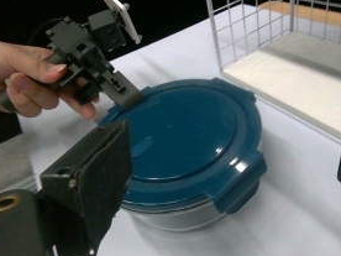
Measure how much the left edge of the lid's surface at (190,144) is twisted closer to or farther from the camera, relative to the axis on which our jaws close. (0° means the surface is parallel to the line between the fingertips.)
Farther from the camera by 9°.
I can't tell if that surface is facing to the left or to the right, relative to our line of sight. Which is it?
To the left.
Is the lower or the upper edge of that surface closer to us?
The lower edge.
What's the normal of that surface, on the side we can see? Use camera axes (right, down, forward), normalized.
[-0.25, -0.72, -0.64]
